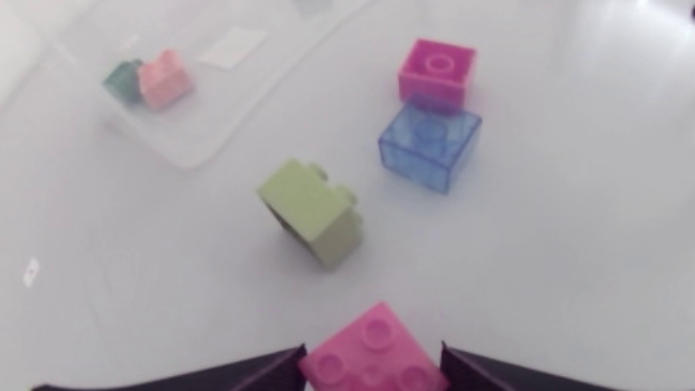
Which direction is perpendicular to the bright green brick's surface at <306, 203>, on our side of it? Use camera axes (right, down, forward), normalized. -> (-0.15, -0.51, -0.84)
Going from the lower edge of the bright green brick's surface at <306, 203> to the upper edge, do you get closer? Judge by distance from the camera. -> Nope
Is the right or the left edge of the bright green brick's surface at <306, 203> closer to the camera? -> The right edge
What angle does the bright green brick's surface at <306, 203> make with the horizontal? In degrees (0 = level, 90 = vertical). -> 1°
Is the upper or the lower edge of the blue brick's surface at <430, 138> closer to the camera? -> The lower edge
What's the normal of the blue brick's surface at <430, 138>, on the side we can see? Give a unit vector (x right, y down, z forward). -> (-0.14, -0.49, -0.86)
